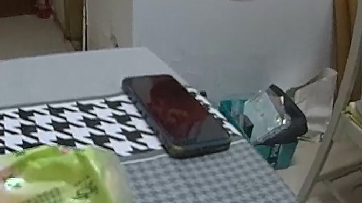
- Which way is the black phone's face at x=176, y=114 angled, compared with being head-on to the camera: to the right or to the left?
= right
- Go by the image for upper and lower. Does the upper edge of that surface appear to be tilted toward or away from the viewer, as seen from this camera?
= away
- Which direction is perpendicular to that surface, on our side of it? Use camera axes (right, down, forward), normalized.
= [0.14, -0.87, -0.47]
